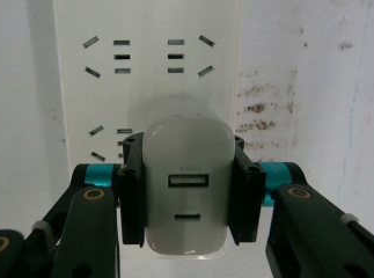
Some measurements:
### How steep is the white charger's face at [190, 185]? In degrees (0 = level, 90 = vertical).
1 deg

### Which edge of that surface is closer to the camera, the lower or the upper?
Upper

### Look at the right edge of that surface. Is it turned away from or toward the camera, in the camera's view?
Away

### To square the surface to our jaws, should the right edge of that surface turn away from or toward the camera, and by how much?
0 deg

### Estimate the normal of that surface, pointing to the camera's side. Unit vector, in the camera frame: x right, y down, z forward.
[0.13, 0.25, -0.96]

